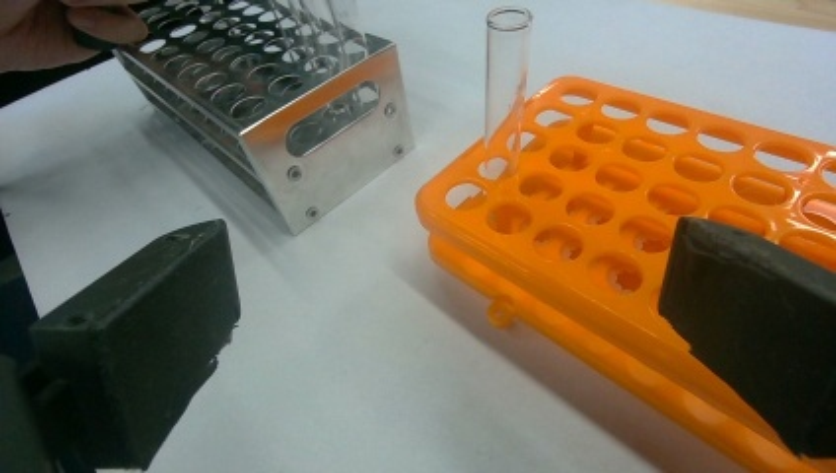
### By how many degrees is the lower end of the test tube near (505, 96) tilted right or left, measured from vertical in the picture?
left by 3°

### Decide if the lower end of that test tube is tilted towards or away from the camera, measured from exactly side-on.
away from the camera

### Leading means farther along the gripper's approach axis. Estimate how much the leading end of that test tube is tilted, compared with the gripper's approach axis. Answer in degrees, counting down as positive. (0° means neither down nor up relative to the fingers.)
56

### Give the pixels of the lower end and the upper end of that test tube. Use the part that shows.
(502, 176) and (510, 7)

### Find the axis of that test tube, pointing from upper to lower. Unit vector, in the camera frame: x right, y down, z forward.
x=0.12, y=0.63, z=0.77

